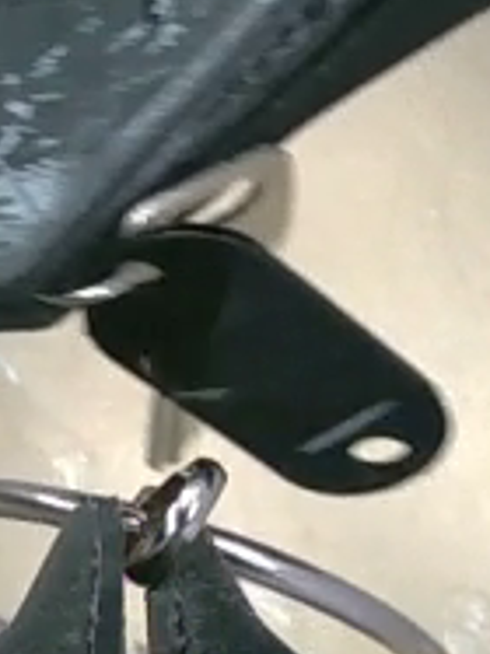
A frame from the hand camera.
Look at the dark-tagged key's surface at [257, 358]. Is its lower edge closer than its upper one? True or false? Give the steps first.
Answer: Normal (right, down, forward): x=0.28, y=0.29, z=-0.91
Result: False.
